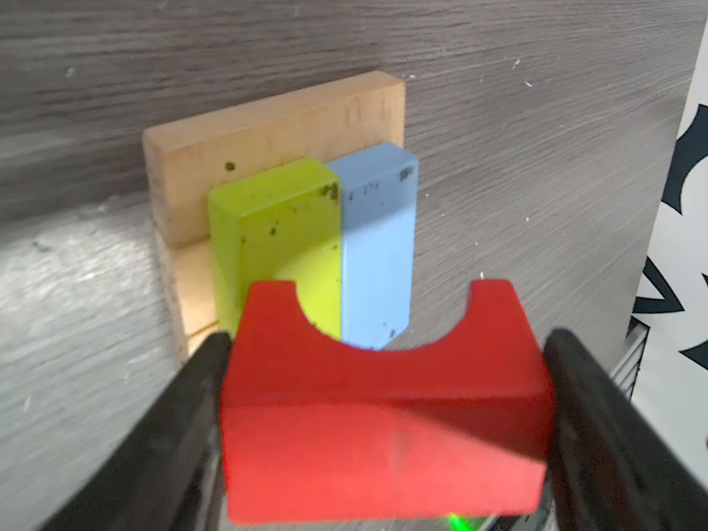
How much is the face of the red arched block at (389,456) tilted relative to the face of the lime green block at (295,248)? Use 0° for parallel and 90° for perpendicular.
36°.
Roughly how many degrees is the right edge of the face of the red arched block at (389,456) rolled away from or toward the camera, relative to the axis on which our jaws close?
Away by 4°.
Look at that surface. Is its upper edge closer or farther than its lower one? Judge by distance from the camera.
Closer.
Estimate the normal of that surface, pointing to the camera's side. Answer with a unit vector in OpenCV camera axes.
(0.02, 0.53, -0.85)
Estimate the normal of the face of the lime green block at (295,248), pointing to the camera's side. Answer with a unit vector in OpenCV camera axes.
(0.60, 0.48, -0.64)
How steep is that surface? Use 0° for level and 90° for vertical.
2°.
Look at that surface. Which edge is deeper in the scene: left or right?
Right.
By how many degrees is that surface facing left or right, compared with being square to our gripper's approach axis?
Right by 39°.
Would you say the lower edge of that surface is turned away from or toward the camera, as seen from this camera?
Away.
